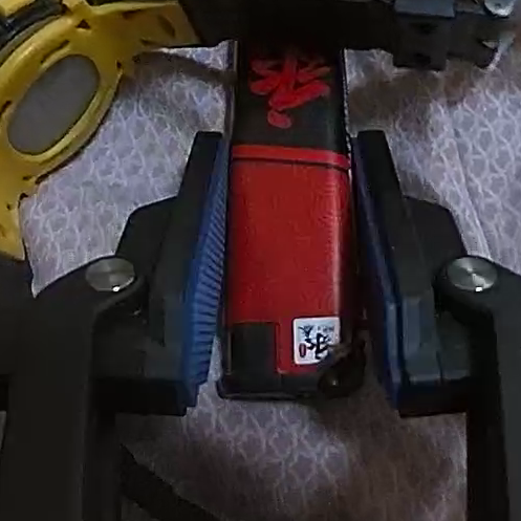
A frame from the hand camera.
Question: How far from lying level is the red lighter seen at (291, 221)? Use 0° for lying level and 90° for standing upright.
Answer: 8°.

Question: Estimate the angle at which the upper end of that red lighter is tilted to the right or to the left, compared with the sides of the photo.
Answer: Left by 2°.

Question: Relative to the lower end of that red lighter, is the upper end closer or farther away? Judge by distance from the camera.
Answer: Farther away.

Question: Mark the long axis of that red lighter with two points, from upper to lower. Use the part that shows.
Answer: (286, 42) and (297, 397)

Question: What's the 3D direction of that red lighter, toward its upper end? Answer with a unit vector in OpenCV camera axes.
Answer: (-0.01, -0.95, 0.30)

